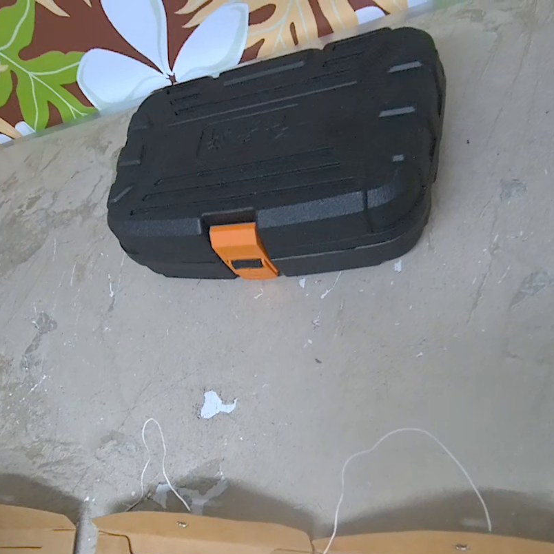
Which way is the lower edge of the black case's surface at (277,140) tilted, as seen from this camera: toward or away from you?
Toward.
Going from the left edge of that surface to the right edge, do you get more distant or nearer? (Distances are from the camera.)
Nearer.
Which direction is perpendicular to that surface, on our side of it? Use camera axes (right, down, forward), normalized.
x=-0.37, y=-0.52, z=-0.77
